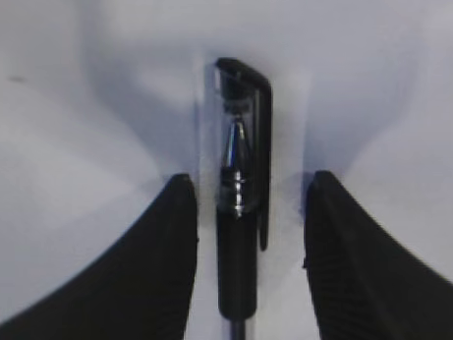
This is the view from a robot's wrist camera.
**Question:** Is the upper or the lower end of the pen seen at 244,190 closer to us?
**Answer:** The upper end

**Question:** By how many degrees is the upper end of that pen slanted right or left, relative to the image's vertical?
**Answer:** Right by 3°

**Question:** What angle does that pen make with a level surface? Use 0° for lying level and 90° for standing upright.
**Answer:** 4°

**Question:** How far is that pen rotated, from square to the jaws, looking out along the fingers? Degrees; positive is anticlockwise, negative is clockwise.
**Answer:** -3

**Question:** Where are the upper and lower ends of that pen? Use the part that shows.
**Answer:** 252,59 and 235,339

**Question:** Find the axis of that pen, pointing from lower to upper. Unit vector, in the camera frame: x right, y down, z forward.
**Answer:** (0.04, -0.91, -0.41)

